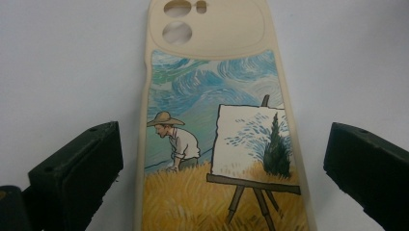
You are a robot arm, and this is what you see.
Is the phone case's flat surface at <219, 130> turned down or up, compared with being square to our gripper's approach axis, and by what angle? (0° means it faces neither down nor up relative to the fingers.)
40 deg up
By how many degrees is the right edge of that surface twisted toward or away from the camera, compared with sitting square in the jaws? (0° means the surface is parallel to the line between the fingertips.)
2 deg away from the camera
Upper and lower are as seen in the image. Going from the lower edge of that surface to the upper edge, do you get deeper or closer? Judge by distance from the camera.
Deeper
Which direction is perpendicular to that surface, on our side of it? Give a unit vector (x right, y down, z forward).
[0.04, -0.39, -0.92]
